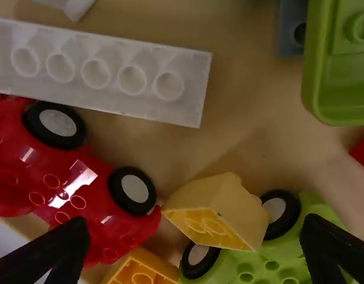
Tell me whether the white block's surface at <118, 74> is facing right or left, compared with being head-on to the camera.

left

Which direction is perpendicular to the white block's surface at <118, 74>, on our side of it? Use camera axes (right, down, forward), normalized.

(-0.17, 0.30, -0.94)

